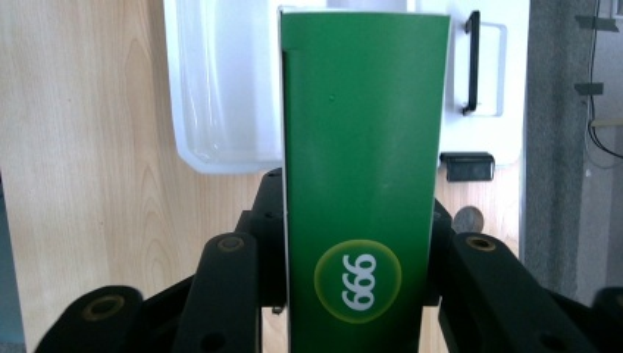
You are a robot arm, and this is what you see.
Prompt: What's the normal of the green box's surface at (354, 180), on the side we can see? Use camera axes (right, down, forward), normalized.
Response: [0.02, 0.25, -0.97]

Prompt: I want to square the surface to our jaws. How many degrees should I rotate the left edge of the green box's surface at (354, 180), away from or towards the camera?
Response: turn it away from the camera by 1°

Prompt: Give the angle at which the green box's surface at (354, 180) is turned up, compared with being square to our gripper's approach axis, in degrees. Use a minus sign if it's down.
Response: 3

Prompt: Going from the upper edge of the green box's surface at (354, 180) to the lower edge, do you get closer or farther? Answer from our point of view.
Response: farther

